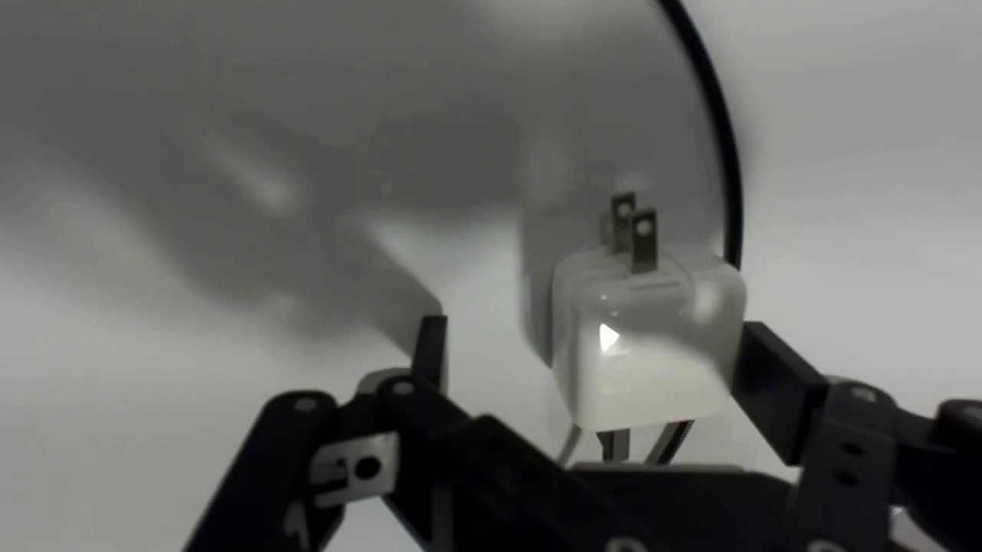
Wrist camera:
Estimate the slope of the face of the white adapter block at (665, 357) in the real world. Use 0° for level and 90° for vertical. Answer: 2 degrees.
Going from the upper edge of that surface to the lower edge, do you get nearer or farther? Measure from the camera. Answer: Farther.
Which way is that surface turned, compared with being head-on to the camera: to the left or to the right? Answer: Right.
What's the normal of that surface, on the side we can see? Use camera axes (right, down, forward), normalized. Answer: [0.13, 0.41, -0.90]
